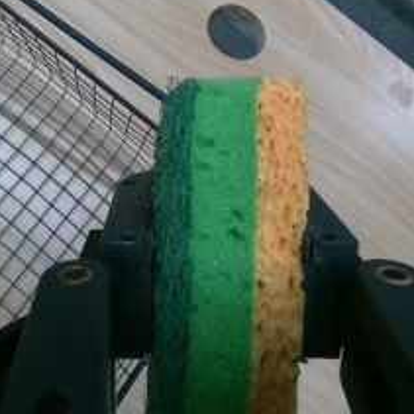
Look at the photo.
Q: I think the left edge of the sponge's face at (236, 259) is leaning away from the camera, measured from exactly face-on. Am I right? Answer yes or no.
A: No.
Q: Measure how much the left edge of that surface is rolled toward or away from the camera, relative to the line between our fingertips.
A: 3° toward.
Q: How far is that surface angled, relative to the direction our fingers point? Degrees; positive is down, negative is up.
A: -26
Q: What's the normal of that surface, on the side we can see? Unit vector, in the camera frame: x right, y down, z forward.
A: [0.14, -0.07, -0.99]
